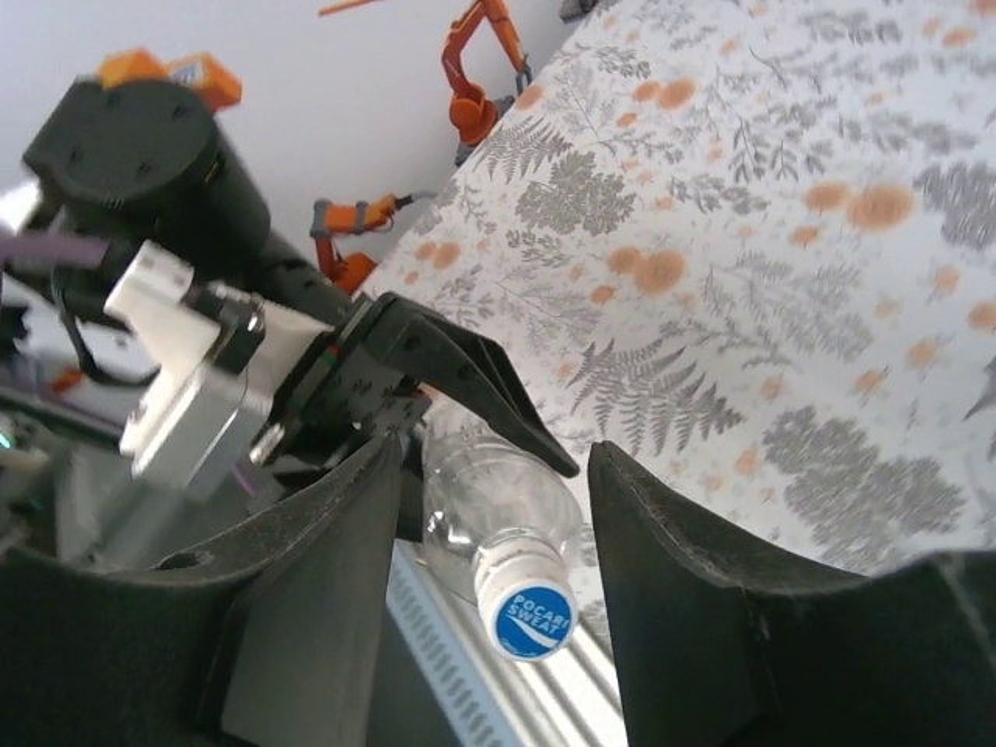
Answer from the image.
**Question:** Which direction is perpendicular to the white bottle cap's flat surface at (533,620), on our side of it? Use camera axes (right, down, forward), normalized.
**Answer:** (0.14, 0.13, -0.98)

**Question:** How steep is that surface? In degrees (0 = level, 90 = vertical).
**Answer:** 55 degrees

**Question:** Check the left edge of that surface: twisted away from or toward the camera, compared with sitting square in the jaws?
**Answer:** Toward the camera

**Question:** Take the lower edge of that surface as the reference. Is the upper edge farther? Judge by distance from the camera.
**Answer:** No

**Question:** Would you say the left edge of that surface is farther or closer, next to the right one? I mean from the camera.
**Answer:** Closer

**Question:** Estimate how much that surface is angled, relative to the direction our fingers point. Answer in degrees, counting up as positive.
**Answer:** 43

